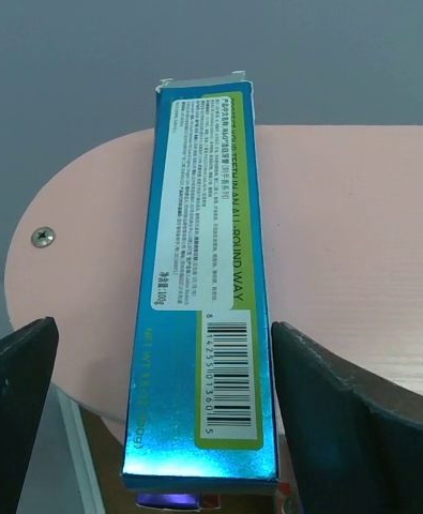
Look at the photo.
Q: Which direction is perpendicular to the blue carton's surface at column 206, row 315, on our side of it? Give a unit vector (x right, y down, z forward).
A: x=-0.03, y=-0.55, z=-0.84
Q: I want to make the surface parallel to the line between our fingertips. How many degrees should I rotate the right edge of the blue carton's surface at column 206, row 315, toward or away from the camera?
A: turn it 6 degrees away from the camera
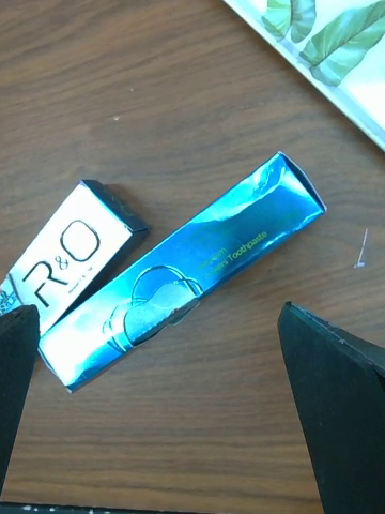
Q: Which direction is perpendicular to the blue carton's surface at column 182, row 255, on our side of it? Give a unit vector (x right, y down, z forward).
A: x=-0.20, y=0.08, z=-0.98
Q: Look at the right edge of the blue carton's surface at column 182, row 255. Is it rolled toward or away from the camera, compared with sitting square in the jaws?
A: toward
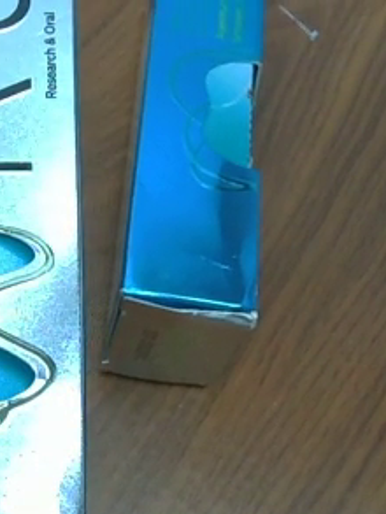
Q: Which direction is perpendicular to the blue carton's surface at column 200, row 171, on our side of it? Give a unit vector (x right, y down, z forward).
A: x=0.27, y=-0.58, z=-0.77
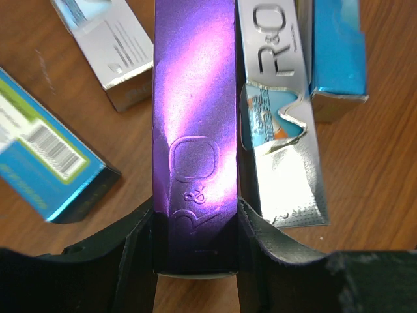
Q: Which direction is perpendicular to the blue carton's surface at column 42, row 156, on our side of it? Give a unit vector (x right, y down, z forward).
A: x=0.07, y=-0.23, z=-0.97
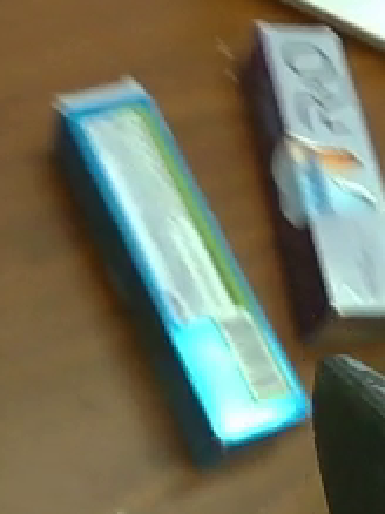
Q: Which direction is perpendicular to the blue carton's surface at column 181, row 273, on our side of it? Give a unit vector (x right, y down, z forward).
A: x=0.27, y=-0.49, z=-0.83
